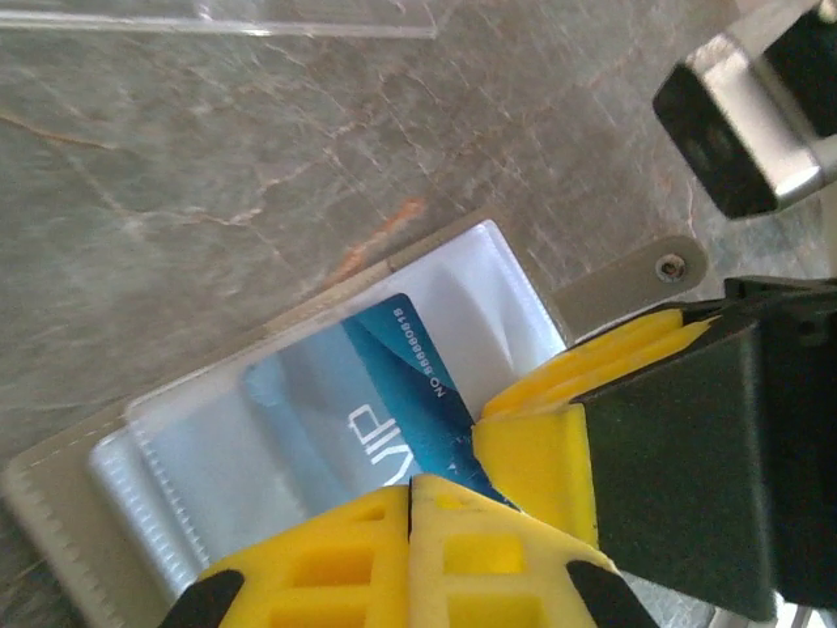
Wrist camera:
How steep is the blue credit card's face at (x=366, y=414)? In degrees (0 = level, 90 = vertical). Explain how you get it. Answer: Normal (right, down, forward): x=0.49, y=-0.25, z=-0.83
Up: x=0.58, y=-0.28, z=-0.76
Result: 6°
